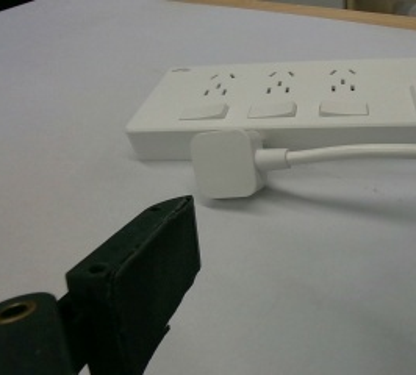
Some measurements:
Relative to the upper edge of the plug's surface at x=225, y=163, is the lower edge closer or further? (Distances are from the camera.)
further
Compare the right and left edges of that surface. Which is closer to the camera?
the right edge
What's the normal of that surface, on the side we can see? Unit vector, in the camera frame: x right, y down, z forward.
[-0.49, 0.22, -0.84]
